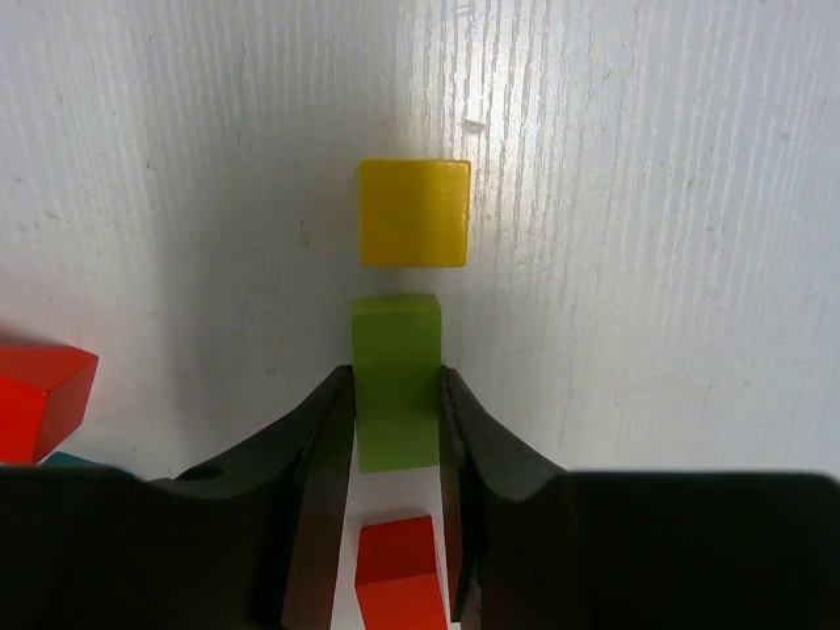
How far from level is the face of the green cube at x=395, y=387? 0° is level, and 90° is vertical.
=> 6 degrees.
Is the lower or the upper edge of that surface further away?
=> The lower edge.
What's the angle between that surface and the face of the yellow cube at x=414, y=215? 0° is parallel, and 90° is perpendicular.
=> 4 degrees.
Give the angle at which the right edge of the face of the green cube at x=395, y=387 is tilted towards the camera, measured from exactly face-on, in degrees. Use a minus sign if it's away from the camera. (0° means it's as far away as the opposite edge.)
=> -6
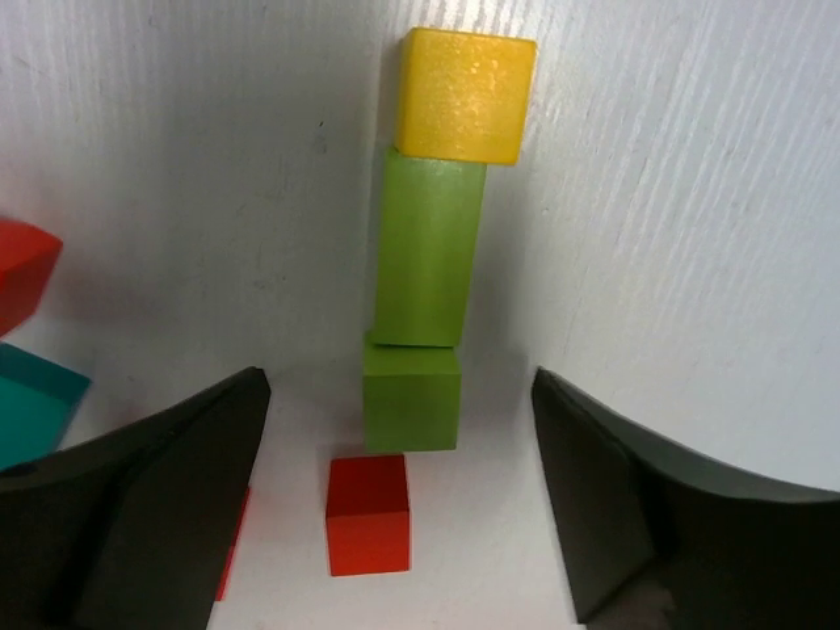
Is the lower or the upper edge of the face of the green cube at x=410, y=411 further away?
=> The lower edge.
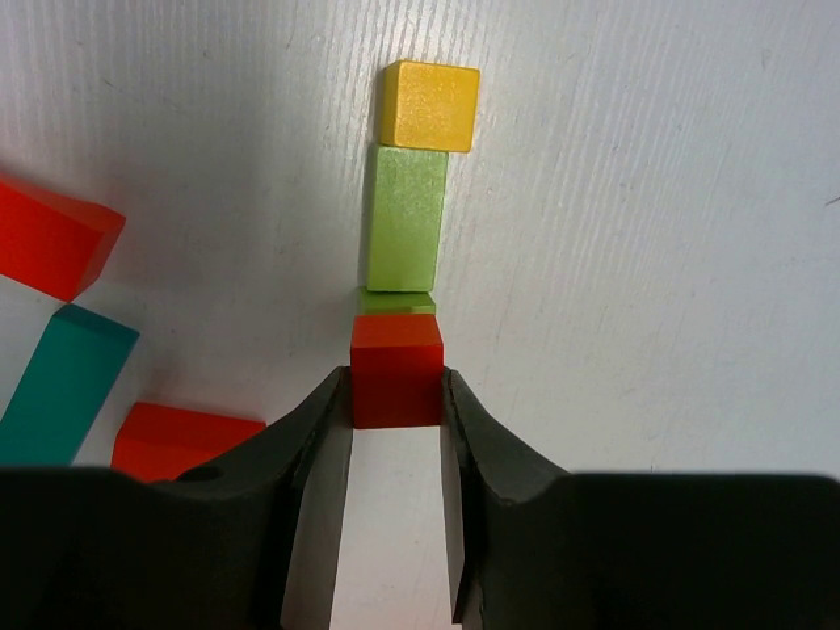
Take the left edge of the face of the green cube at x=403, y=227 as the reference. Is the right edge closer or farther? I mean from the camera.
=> Farther.
